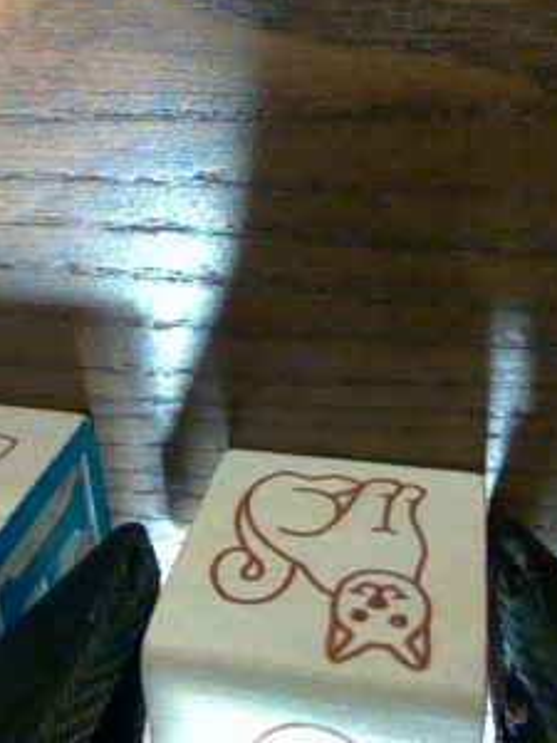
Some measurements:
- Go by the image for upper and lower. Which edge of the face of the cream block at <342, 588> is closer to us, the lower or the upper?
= lower
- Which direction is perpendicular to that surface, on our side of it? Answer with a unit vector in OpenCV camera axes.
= [-0.03, -0.84, -0.54]
